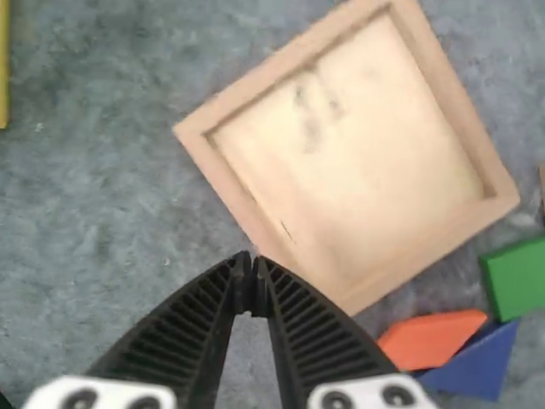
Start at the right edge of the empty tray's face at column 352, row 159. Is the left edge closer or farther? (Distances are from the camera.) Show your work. Normal (right, down, forward): x=0.08, y=0.15, z=-0.99
Result: Closer
